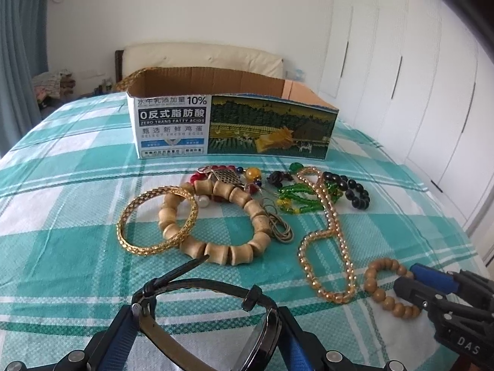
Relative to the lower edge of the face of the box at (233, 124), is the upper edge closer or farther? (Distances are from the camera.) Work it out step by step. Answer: Normal (right, down, forward): [0.29, 0.58, -0.76]
Result: closer
